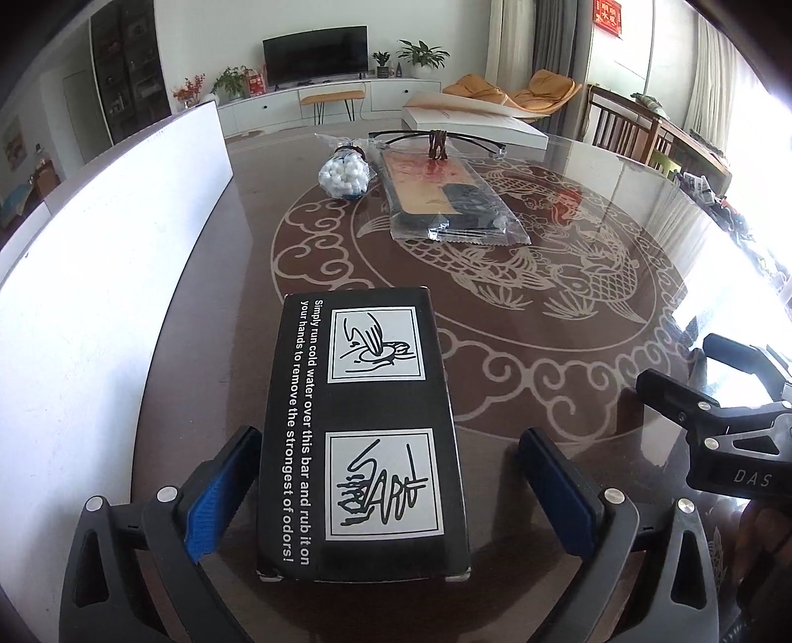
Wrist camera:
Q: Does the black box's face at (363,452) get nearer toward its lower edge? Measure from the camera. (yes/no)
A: yes
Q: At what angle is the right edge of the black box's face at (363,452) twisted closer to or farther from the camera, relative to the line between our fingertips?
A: closer to the camera by 1 deg
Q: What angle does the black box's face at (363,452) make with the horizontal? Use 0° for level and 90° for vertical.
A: 1 deg
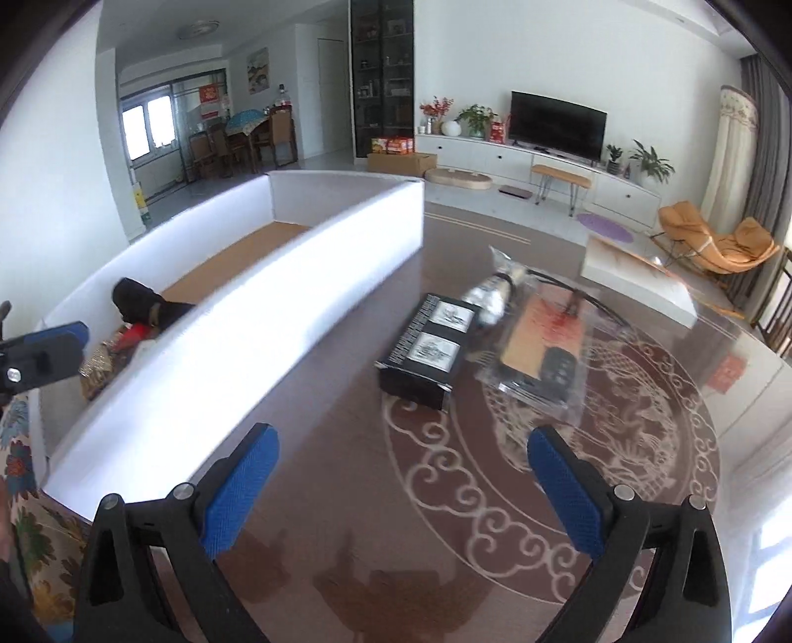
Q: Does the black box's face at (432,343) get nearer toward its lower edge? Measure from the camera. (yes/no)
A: yes
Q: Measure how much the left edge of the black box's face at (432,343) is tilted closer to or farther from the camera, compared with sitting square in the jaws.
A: 0 deg
